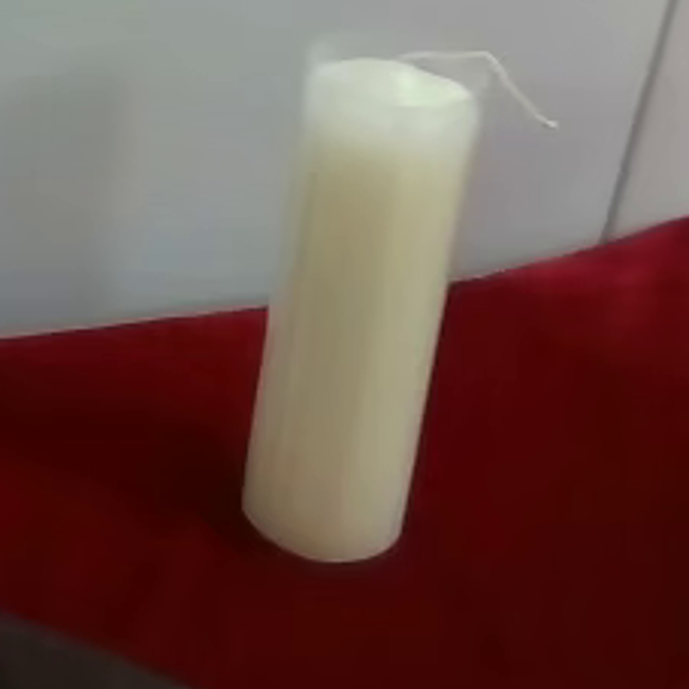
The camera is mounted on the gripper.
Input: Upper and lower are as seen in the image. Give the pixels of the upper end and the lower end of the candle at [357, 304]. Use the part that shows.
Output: [403, 59] and [310, 557]
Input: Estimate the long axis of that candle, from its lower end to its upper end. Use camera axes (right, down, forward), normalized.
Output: (0.17, -0.83, -0.53)
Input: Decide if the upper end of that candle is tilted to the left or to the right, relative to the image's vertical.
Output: right
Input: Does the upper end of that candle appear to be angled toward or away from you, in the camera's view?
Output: toward
